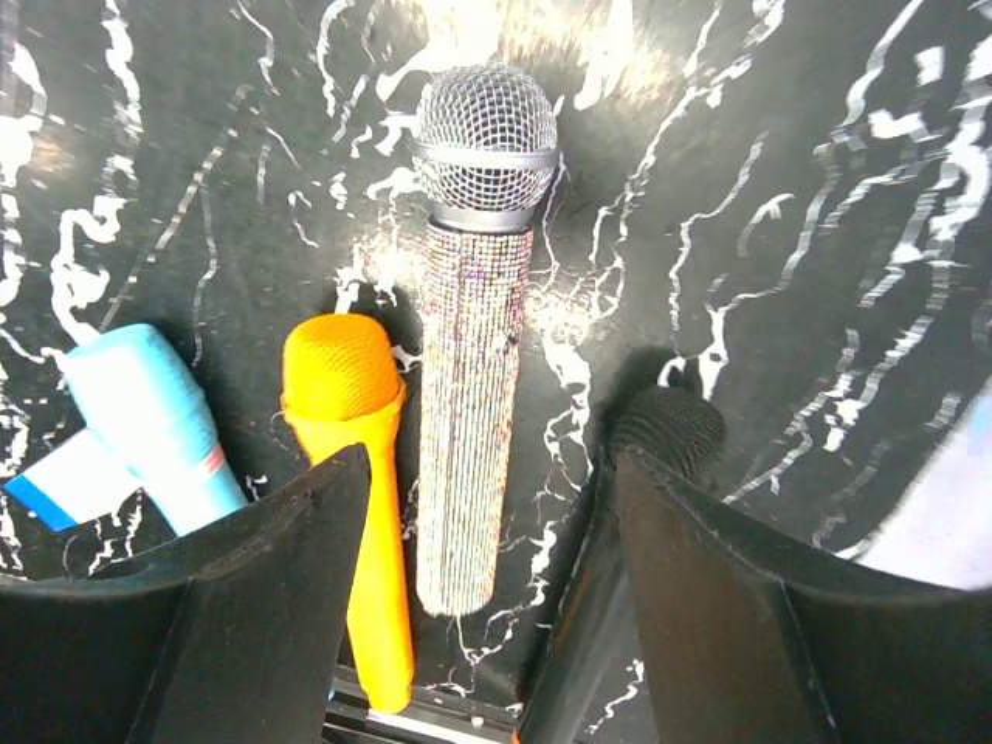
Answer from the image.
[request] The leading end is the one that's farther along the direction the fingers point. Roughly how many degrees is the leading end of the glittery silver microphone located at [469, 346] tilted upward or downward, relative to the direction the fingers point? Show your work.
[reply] Ends: upper [489, 63]; lower [450, 618]
Axis, lower to upper (right, down, forward): x=0.08, y=-0.88, z=-0.47
Fingers: x=0.00, y=-0.75, z=0.66
Result: Upward by 69 degrees
